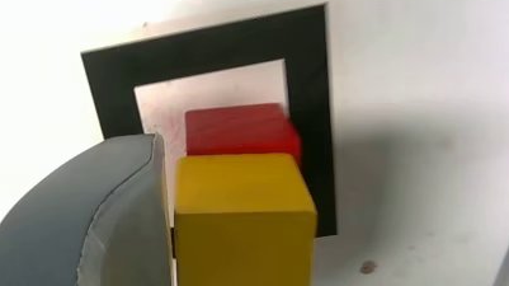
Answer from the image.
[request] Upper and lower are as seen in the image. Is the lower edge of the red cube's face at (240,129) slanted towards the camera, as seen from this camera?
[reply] yes
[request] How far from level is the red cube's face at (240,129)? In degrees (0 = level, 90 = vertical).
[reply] 89 degrees
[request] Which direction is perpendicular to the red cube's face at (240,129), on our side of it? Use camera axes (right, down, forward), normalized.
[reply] [-0.03, -0.92, -0.38]
